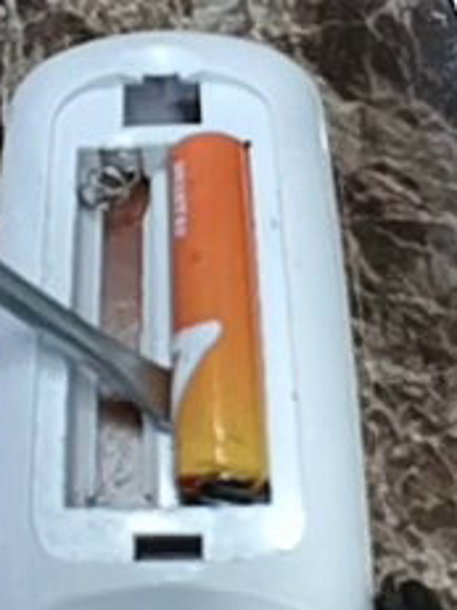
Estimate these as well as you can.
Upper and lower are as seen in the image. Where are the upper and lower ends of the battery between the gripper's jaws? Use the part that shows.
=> (x=202, y=133) and (x=229, y=504)
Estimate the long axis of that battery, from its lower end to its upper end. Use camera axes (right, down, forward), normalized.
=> (-0.07, -0.90, 0.43)
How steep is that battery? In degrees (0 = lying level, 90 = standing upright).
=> 15 degrees
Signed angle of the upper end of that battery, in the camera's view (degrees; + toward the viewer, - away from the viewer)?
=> -26
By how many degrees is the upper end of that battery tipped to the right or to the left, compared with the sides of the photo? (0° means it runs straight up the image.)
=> left by 4 degrees
